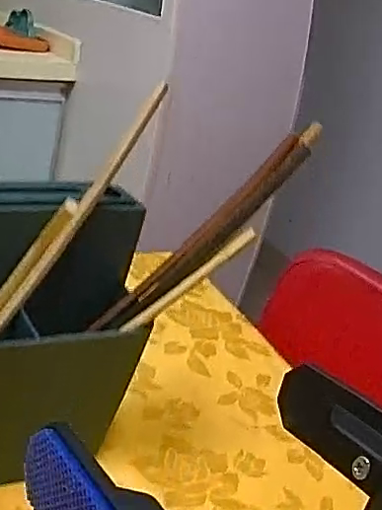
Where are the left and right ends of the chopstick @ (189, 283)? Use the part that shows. (123, 333) and (254, 230)
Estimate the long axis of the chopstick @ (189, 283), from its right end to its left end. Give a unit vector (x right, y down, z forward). [-0.80, 0.59, 0.12]
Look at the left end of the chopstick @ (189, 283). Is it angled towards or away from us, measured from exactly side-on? away from us
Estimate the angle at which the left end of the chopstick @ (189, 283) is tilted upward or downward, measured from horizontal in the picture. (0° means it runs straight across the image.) 38 degrees downward
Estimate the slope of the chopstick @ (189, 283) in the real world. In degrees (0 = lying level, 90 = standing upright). 54 degrees
